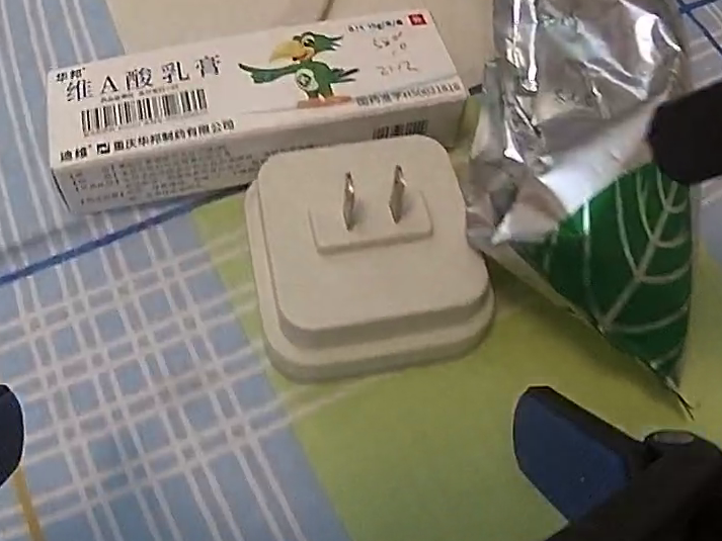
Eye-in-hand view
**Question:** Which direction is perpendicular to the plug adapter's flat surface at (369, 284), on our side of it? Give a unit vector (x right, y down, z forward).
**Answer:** [0.06, -0.43, -0.90]

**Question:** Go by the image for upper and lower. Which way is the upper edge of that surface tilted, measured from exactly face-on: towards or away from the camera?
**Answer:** Away.

